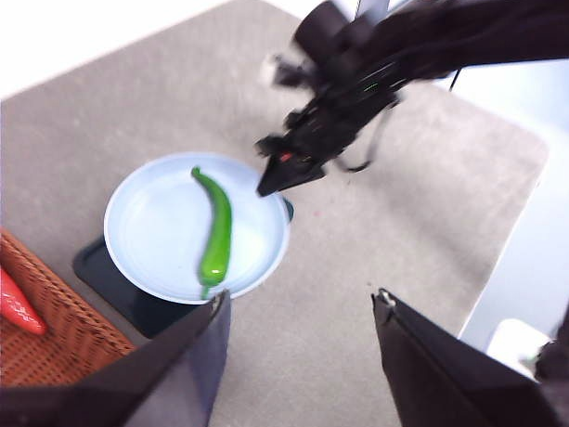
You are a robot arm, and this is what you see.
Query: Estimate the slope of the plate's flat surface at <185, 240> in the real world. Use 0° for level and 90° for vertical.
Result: 7°
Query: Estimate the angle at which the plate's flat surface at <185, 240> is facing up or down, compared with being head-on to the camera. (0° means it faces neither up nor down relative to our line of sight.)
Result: 30° up
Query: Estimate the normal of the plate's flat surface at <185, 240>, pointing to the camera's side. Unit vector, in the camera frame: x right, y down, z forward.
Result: [0.15, -0.55, -0.82]
